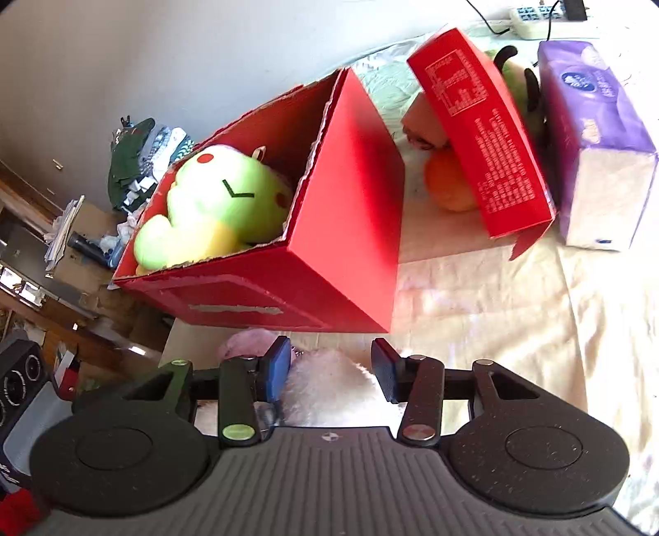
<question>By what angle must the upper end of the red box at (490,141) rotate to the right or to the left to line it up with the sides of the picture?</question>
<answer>Turn it 24° right.</answer>
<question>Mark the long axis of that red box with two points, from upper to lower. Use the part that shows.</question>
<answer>(434,37) and (529,253)</answer>
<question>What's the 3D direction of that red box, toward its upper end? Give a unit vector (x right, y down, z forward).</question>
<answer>[-0.35, -0.94, -0.05]</answer>
